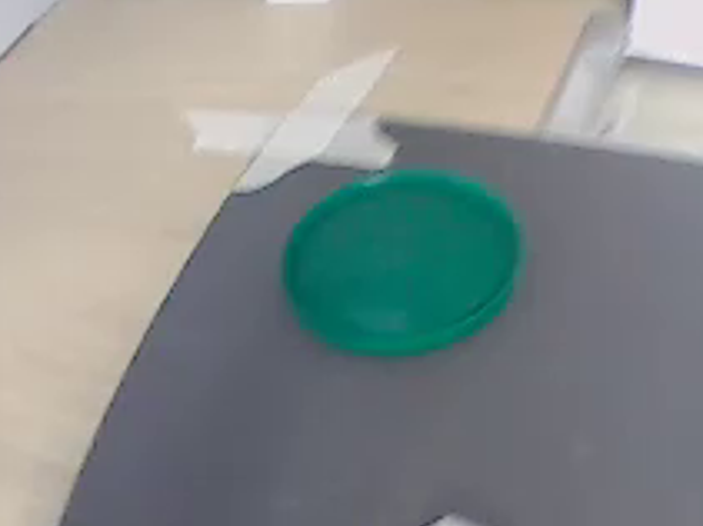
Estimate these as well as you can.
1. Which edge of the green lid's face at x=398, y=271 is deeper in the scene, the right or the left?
Left.
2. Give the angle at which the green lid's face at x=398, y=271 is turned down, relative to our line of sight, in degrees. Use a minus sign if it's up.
-45
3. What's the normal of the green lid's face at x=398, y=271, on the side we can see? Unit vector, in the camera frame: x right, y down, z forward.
x=-0.17, y=-0.71, z=-0.69
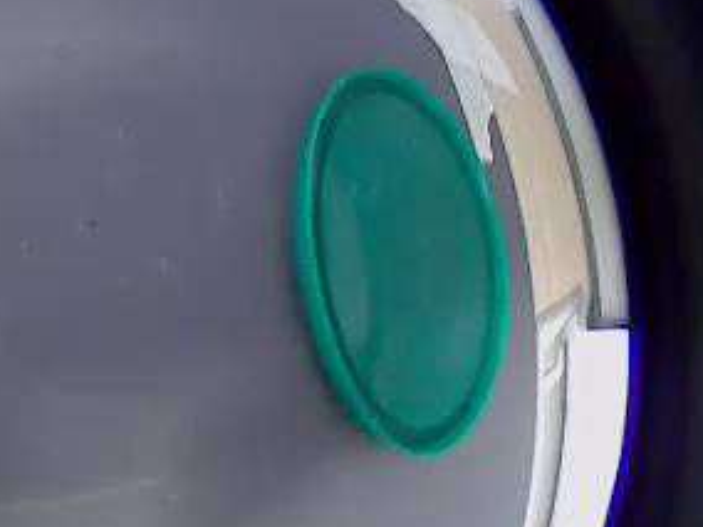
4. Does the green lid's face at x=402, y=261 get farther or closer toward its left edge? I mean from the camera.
Closer.
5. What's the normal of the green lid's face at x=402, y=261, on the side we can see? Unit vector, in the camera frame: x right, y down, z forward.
x=0.64, y=-0.11, z=-0.76
